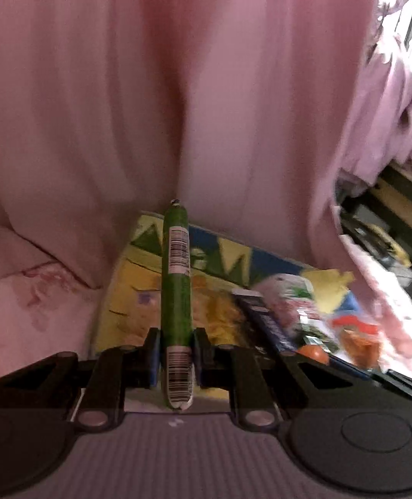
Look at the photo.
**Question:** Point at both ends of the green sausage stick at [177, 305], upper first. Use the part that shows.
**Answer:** [176, 200] and [177, 409]

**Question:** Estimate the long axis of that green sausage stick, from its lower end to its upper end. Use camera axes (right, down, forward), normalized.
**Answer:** [-0.07, -0.76, 0.64]

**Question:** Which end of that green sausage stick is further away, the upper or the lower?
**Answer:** Upper.

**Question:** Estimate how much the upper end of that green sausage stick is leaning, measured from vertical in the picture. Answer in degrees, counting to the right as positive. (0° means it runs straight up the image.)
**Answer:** 0

